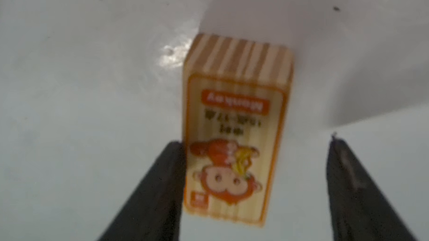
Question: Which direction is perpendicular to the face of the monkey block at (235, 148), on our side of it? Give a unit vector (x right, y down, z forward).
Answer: x=-0.18, y=0.72, z=-0.67

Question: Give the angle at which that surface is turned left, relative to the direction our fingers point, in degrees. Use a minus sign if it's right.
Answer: 5

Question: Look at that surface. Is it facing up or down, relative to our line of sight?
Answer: Down.

